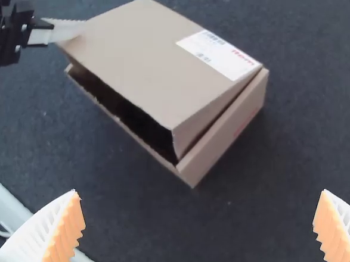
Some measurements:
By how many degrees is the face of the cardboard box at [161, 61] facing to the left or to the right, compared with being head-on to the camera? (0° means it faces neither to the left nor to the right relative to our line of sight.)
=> To the right by 1 degree
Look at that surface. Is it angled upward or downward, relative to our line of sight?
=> Upward
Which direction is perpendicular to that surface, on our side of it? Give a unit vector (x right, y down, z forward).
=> x=0.04, y=-0.60, z=-0.80
